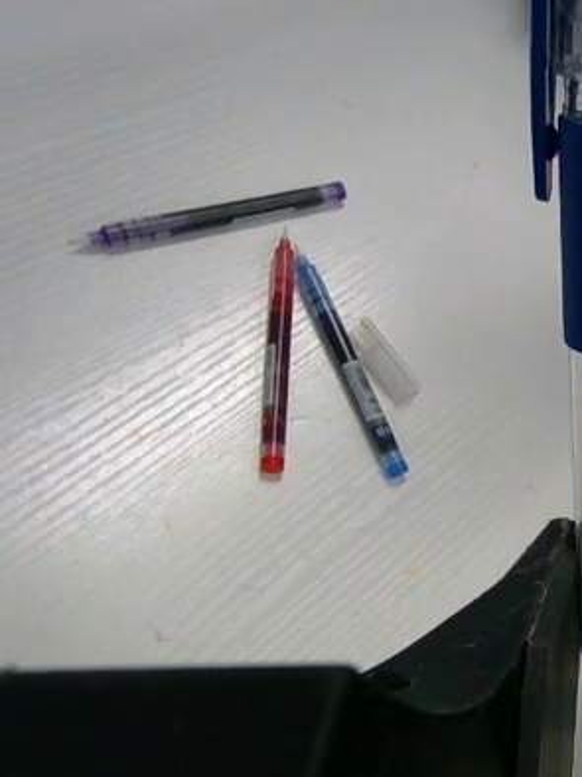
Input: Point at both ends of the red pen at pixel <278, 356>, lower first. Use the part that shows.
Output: <270, 474> and <287, 235>
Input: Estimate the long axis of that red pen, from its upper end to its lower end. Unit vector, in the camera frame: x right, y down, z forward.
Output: (-0.07, 0.91, -0.42)
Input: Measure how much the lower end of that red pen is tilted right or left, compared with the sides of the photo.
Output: 4 degrees left
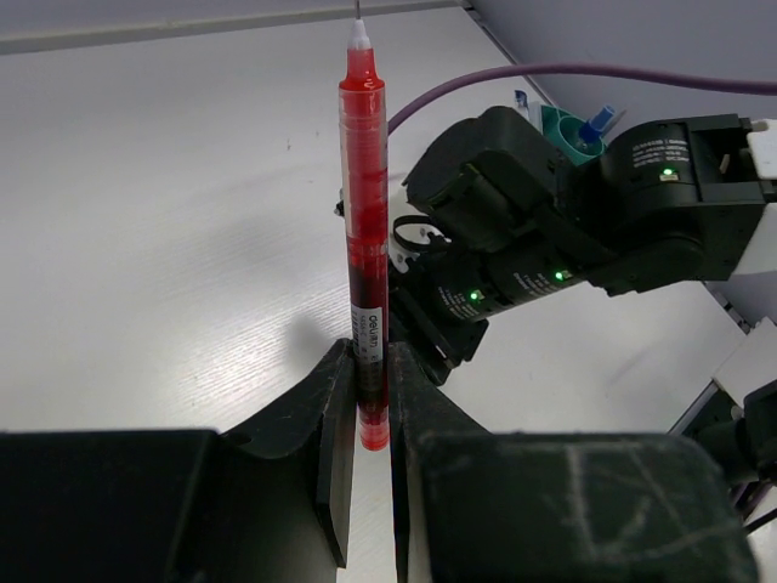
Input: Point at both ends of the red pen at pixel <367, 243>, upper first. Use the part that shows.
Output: <359, 17> and <375, 450>
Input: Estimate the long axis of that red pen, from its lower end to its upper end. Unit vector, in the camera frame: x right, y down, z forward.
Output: (0.00, -0.81, -0.59)
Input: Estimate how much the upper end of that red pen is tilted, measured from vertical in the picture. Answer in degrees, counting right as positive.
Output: -2
